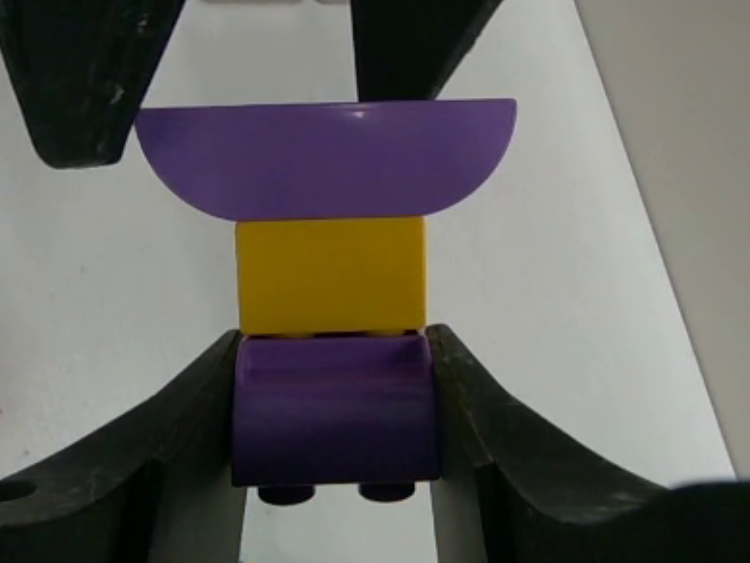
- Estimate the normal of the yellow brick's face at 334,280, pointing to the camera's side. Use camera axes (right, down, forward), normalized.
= [0.06, 0.15, -0.99]
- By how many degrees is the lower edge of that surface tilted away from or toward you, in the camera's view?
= away by 9°
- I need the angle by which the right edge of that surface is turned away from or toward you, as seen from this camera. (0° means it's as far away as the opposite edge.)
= 0°
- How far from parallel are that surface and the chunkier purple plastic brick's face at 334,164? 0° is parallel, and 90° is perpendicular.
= 1°
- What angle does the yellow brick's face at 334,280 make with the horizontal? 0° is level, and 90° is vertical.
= 33°
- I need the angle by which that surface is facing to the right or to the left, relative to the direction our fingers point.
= right by 4°
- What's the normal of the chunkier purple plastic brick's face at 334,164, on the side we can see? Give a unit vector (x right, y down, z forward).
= [0.07, 0.15, -0.99]
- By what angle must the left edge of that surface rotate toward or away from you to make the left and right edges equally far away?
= turn it away from me by 1°
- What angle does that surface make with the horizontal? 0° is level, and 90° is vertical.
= 33°
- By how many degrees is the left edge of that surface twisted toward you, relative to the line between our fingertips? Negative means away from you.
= 4
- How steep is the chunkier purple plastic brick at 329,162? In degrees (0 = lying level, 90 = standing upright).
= 27°
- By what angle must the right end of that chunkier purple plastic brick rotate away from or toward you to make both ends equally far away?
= 0°
